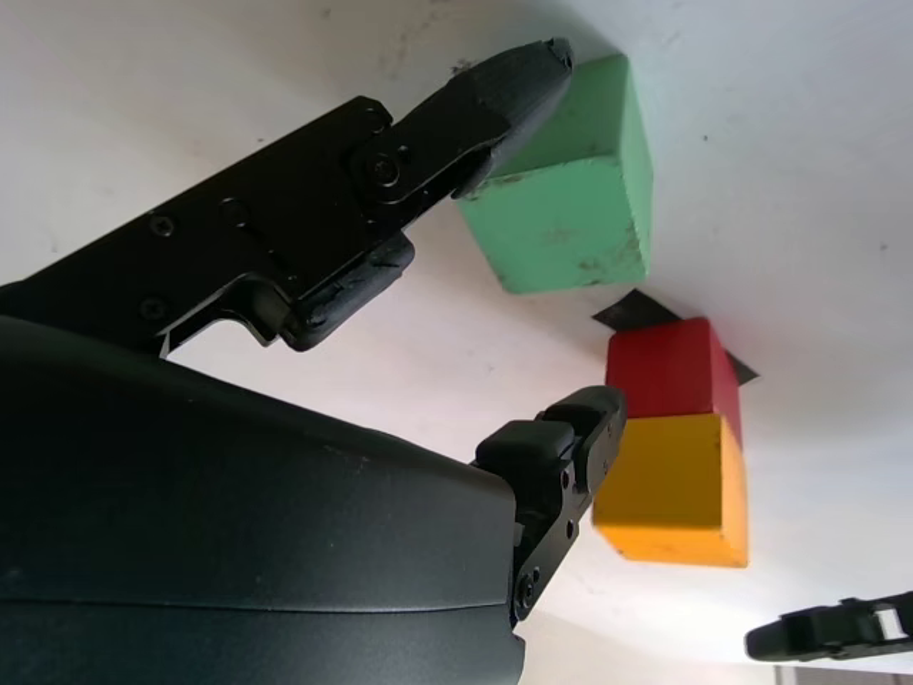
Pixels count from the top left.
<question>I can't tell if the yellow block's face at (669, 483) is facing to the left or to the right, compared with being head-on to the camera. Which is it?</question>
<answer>To the left</answer>
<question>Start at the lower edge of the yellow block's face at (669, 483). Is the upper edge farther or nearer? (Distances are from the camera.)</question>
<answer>Farther</answer>
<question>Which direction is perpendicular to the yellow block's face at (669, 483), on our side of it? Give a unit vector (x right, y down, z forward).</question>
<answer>(-0.53, -0.58, -0.62)</answer>
